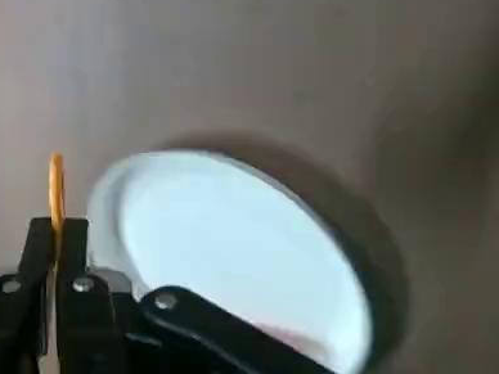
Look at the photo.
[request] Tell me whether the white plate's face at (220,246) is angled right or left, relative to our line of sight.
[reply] left
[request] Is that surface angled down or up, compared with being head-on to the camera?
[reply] down
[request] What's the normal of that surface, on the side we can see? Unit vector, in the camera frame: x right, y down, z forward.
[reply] [-0.36, 0.54, -0.77]
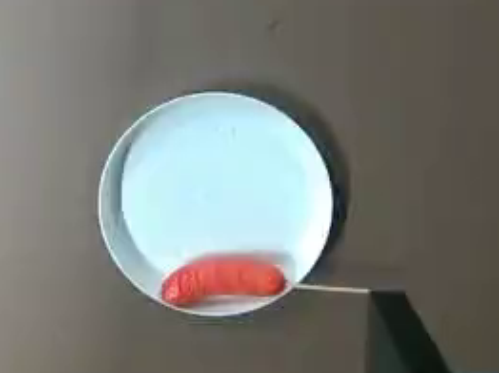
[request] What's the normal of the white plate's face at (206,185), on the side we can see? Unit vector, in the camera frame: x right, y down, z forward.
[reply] [0.02, 0.33, -0.94]
